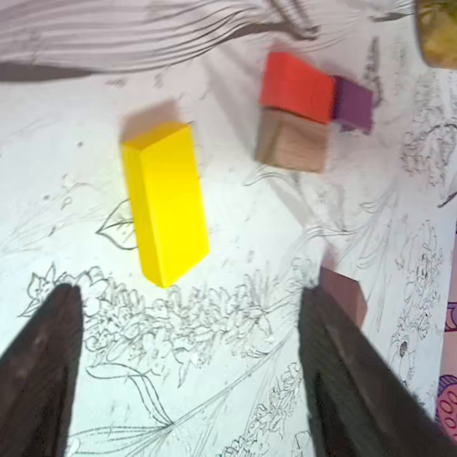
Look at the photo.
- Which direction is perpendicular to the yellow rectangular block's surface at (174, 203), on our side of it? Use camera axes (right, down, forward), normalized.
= (0.76, 0.27, -0.60)
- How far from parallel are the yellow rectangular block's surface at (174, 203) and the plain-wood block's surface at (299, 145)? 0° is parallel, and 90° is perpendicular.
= 0 degrees
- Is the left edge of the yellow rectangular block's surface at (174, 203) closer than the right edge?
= Yes
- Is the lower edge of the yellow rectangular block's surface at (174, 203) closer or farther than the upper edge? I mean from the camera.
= Farther
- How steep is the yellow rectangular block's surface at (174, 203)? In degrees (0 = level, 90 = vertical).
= 1 degree
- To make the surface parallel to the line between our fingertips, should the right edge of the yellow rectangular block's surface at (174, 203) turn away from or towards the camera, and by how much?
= Turn it towards the camera by 45 degrees
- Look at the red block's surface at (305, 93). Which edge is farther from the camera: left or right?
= The right edge
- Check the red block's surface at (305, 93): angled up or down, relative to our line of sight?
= Down
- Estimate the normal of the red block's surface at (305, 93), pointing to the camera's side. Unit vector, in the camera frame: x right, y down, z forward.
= (0.75, 0.26, -0.60)
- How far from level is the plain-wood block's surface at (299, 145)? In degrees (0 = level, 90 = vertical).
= 1 degree
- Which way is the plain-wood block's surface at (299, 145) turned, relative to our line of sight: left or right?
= Right
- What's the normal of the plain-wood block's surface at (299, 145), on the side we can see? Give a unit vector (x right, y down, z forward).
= (0.76, 0.26, -0.59)
